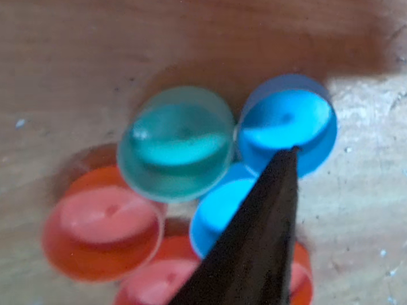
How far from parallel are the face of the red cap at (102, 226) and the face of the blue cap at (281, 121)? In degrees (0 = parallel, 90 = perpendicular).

6 degrees

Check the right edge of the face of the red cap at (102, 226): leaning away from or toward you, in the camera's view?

toward

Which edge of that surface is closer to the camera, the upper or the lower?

upper

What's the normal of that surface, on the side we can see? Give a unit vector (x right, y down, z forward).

x=-0.07, y=0.60, z=-0.80

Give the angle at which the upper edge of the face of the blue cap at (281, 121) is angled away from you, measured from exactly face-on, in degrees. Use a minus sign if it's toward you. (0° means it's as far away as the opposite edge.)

-39

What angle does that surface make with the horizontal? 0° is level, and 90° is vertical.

5 degrees

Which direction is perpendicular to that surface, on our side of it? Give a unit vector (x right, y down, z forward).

x=-0.13, y=0.66, z=-0.74

